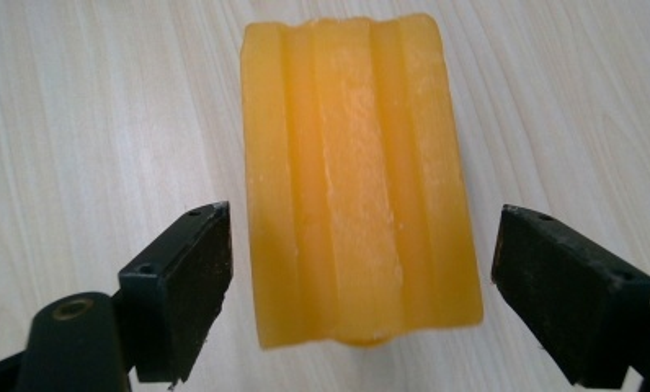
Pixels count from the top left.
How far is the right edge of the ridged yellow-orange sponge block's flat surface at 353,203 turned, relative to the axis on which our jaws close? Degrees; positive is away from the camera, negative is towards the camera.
0

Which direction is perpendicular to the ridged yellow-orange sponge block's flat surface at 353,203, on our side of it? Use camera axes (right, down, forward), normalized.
[0.00, -0.14, -0.99]

